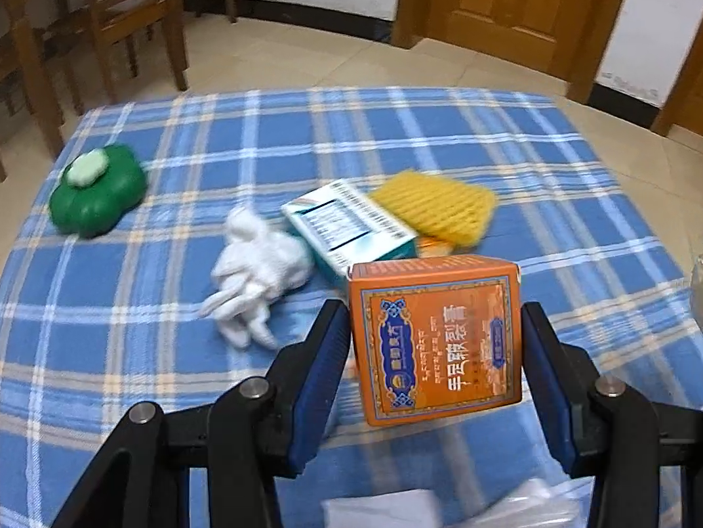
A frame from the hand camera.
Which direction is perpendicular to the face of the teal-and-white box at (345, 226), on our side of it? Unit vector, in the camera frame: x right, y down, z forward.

x=-0.18, y=-0.72, z=-0.67

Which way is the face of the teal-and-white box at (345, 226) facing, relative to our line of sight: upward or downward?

Up.

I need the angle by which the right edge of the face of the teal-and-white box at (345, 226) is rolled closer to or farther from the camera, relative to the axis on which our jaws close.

Closer by 3°.

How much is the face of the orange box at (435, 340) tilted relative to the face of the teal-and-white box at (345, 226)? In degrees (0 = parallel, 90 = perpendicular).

50°.

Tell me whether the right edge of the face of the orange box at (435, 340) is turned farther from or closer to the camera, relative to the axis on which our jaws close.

Farther.

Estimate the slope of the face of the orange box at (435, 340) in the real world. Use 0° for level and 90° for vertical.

40°.

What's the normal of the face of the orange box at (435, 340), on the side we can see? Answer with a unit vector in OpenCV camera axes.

x=-0.03, y=0.05, z=-1.00

